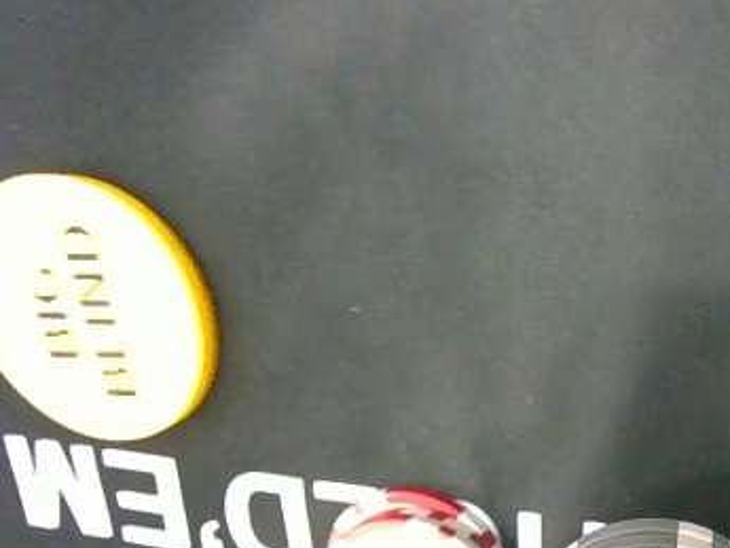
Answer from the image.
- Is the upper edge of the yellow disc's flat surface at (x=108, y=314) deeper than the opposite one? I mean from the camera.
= no
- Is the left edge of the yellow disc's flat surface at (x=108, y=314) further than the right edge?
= yes
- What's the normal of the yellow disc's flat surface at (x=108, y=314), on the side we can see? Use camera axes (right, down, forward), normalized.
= [-0.48, 0.17, -0.86]
